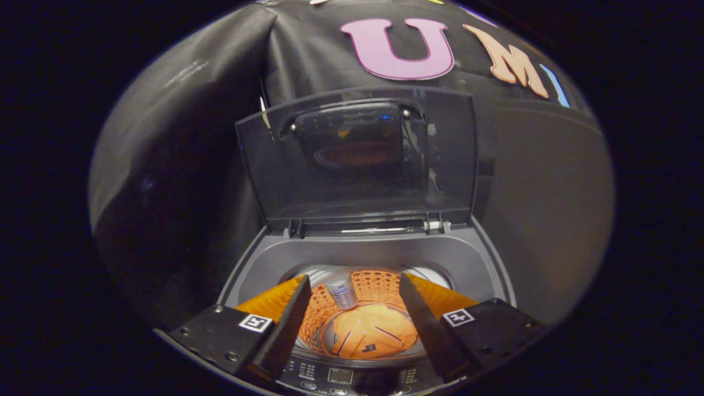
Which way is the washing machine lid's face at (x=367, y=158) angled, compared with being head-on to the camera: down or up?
down
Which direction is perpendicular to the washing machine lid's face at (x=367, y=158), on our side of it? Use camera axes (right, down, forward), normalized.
[-0.11, 0.42, -0.90]
